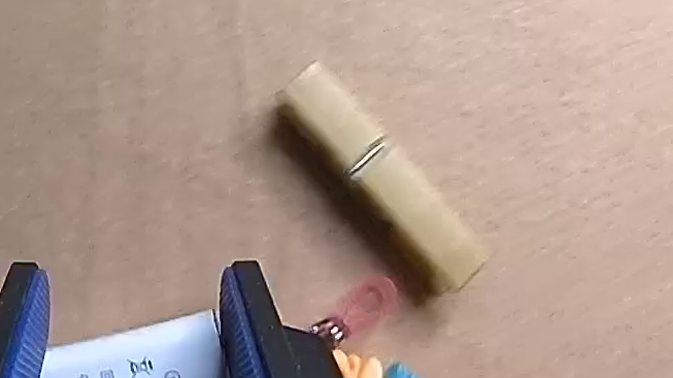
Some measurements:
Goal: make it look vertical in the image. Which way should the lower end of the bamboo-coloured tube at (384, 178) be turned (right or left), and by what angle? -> turn it 40° left
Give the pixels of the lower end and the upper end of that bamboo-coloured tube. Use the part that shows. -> (467, 282) and (297, 76)
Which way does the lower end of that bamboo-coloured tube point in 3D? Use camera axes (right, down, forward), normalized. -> (0.64, 0.77, -0.02)
